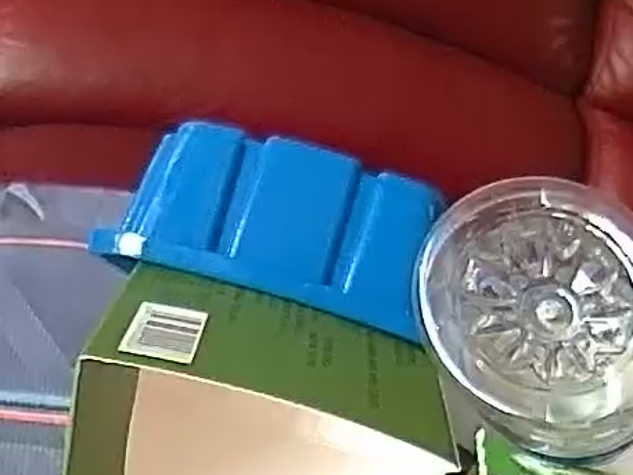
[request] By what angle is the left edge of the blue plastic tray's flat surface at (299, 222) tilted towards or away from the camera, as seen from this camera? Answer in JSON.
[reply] {"direction": "towards", "degrees": 4}
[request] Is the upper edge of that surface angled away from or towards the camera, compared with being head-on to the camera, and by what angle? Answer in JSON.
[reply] {"direction": "away", "degrees": 20}
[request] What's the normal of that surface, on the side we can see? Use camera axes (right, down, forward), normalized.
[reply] x=0.09, y=-0.32, z=-0.94
